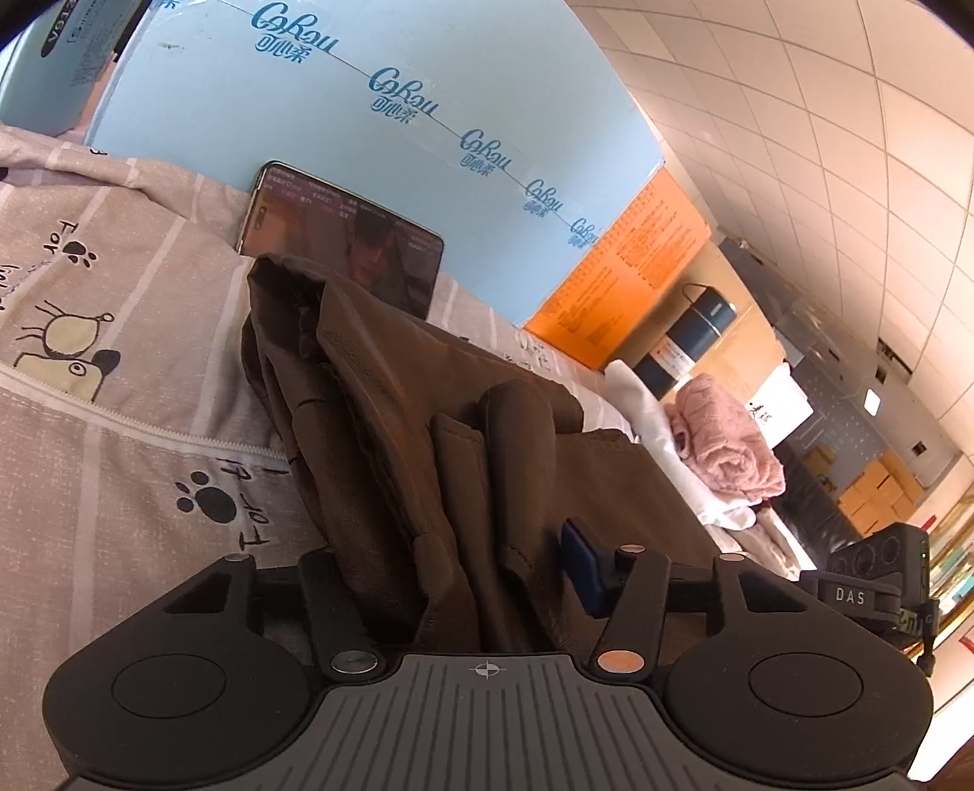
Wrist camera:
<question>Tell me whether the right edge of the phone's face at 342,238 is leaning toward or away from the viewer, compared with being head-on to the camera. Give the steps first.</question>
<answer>Normal (right, down, forward): x=0.78, y=0.14, z=-0.62
Result: Away.</answer>
